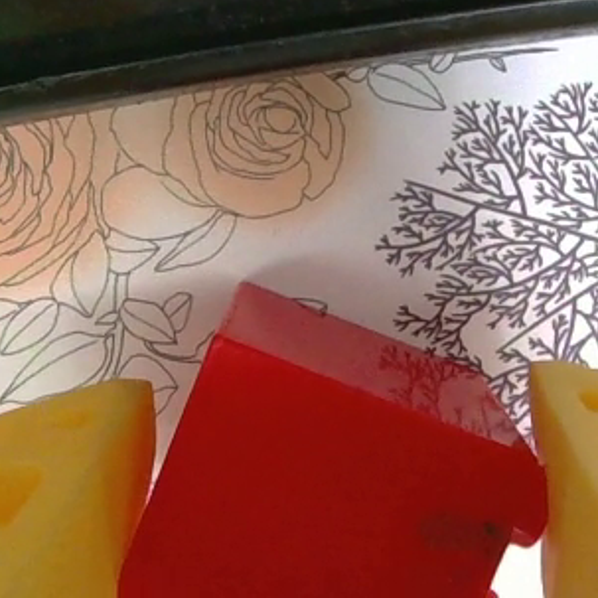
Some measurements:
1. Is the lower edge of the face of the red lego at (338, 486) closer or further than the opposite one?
Further
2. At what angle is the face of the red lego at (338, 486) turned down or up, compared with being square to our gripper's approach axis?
Up by 24 degrees
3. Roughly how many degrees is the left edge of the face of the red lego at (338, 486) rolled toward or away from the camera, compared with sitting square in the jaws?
Toward by 1 degree
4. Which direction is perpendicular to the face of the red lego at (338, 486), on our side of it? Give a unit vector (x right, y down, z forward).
[-0.01, 0.24, -0.97]
